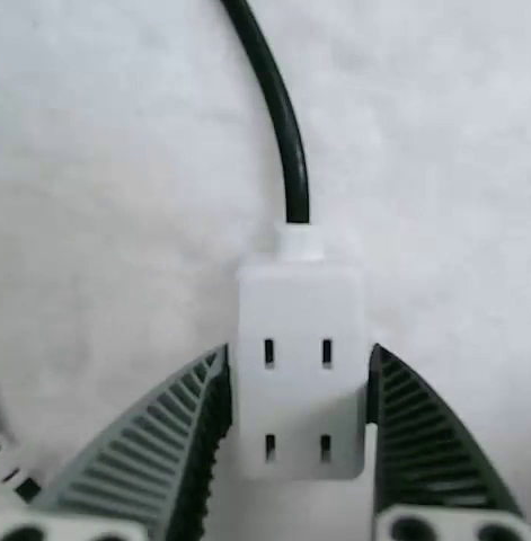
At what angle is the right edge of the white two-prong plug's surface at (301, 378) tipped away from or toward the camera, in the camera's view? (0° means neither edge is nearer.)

0 deg

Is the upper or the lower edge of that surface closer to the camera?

the upper edge

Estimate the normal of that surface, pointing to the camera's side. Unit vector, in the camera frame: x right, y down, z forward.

(-0.07, 0.19, -0.98)

